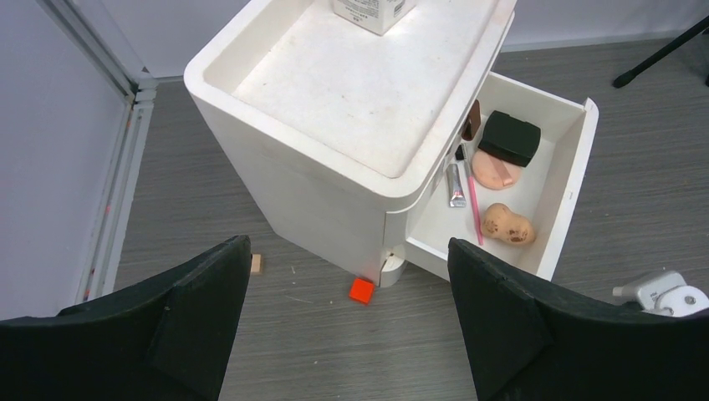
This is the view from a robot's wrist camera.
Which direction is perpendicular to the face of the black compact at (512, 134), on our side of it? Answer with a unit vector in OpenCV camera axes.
(0.05, -0.51, -0.86)

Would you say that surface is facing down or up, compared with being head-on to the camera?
up

